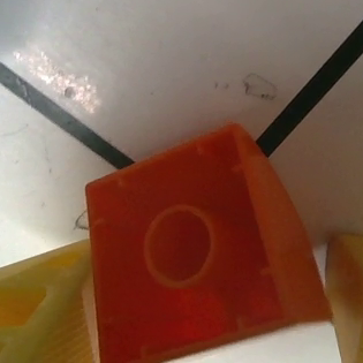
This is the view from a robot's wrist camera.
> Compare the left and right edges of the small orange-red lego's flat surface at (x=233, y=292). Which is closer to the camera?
right
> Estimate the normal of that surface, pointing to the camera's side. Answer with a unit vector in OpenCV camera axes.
(-0.40, -0.14, -0.91)
